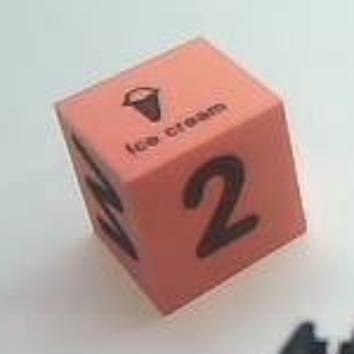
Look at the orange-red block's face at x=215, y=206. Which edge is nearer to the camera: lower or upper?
upper
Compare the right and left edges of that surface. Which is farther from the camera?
right
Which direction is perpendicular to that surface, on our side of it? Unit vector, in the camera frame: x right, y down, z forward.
(0.46, 0.47, -0.76)
